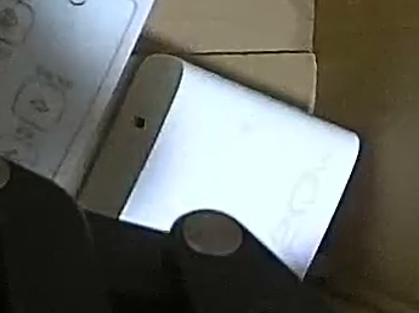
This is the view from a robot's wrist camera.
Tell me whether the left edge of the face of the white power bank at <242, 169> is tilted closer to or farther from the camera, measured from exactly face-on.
Closer.

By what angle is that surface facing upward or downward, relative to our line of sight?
11 degrees down.

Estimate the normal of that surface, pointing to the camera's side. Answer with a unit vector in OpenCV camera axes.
x=0.45, y=0.16, z=-0.88

